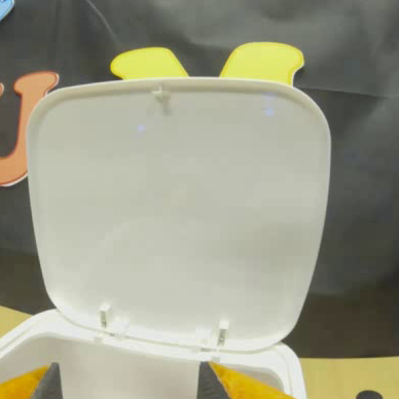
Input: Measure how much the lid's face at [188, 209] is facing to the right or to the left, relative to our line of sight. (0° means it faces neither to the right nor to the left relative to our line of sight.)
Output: Left by 13°.
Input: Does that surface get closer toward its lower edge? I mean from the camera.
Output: No.
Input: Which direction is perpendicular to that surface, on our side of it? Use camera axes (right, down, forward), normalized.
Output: x=-0.18, y=0.19, z=-0.96
